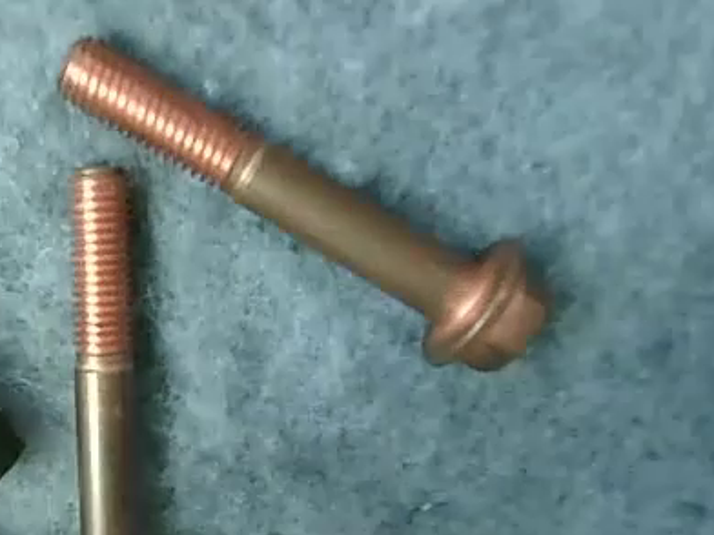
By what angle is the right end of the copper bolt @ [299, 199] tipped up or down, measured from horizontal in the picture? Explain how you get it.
Ends: right [532, 339]; left [67, 59]
Result: Down by 31 degrees
